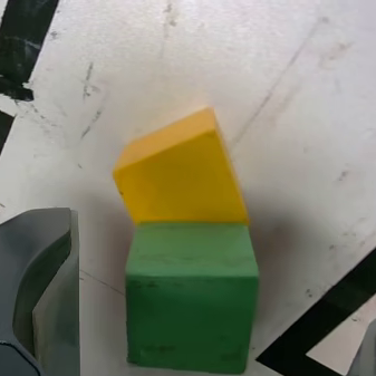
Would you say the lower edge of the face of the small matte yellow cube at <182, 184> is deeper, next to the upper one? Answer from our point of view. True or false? True.
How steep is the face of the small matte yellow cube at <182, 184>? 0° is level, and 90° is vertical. 3 degrees.
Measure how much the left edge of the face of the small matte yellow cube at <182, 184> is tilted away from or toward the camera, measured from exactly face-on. Away by 3 degrees.
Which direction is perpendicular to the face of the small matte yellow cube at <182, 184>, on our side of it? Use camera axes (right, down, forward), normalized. x=-0.04, y=0.34, z=-0.94
